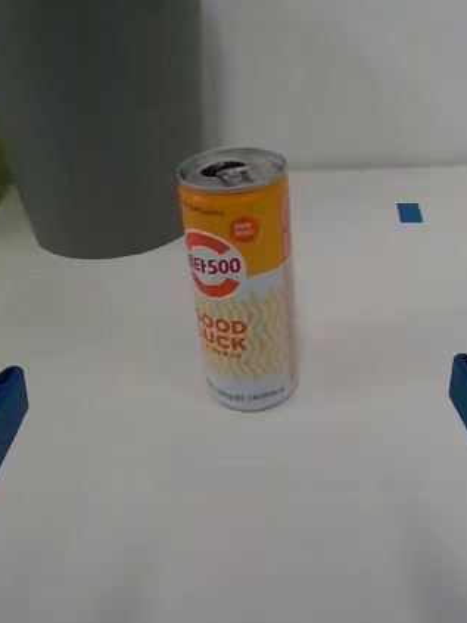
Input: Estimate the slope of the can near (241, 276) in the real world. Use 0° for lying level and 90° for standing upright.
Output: 89°.
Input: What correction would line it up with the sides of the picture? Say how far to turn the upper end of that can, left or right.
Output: Turn it 5° right.
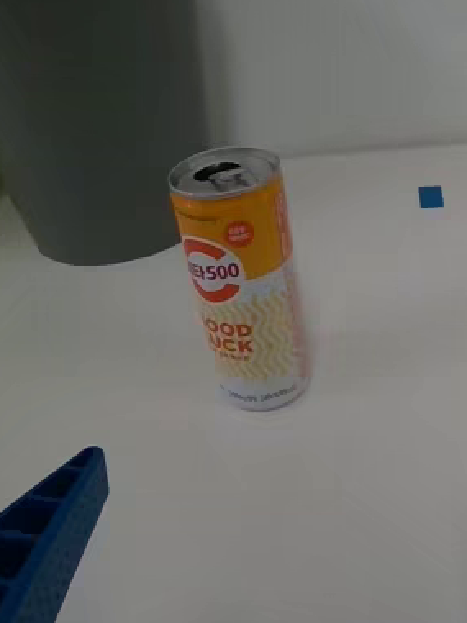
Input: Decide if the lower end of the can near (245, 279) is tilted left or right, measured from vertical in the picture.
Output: Right.
